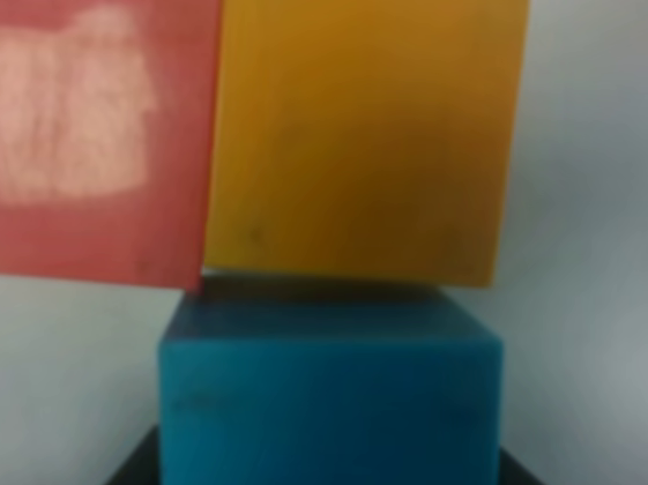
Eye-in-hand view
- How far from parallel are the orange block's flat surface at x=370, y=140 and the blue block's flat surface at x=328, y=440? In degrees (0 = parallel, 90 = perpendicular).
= 5 degrees
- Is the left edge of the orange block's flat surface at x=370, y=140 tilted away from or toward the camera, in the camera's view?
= Toward the camera
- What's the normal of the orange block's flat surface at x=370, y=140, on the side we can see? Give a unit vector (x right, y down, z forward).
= x=0.18, y=0.06, z=-0.98
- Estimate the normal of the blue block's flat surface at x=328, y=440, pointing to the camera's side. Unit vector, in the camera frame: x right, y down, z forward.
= x=0.12, y=0.13, z=-0.98
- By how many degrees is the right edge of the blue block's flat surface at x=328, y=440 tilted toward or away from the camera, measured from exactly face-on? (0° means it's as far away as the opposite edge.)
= 8 degrees away from the camera
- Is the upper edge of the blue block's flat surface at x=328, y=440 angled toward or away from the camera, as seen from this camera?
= Toward the camera
